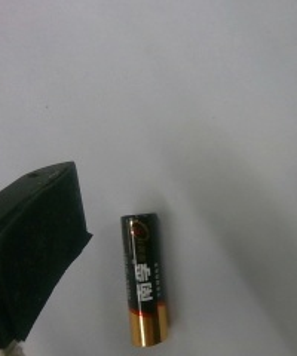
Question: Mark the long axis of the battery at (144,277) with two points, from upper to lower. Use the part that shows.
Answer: (138,214) and (151,346)

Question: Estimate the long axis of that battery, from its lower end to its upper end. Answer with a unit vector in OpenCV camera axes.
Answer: x=-0.09, y=-0.99, z=0.05

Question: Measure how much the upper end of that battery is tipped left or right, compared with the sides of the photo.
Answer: left by 6°

